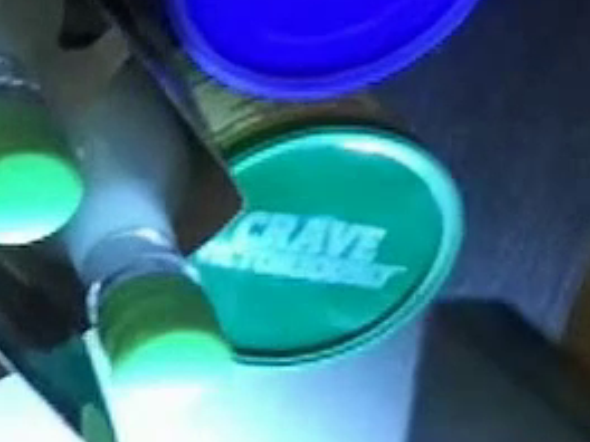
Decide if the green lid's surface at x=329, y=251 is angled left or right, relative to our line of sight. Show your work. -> Normal (right, down, forward): (0.32, 0.61, -0.72)
Result: right
